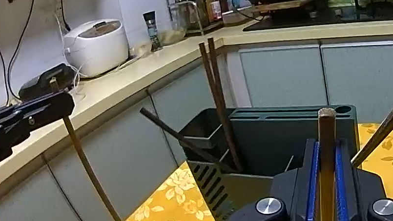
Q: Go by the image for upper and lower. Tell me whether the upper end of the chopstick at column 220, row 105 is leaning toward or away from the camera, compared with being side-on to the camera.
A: Toward the camera.
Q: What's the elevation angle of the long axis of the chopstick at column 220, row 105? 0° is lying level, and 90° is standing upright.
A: 77°.
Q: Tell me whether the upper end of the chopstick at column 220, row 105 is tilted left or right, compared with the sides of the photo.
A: Left.
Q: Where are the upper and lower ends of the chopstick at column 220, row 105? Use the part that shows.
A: column 205, row 38 and column 239, row 171
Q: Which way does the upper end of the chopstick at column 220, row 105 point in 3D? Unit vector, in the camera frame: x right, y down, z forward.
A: x=-0.26, y=-0.95, z=-0.15
